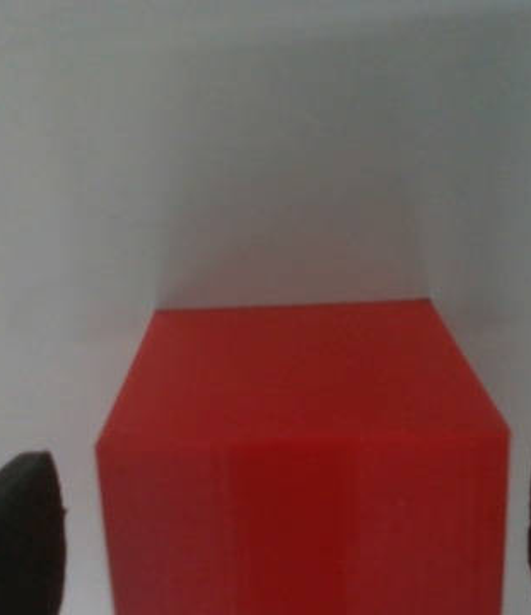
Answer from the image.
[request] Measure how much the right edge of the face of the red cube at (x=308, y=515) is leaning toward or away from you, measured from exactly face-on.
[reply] Away from me by 4°
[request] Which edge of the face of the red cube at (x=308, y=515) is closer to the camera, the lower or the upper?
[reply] The upper edge
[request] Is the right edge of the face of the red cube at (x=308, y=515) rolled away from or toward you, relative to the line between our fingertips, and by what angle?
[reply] Away from me by 1°
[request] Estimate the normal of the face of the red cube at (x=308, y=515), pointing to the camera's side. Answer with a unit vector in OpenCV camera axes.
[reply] [0.01, 0.26, -0.97]
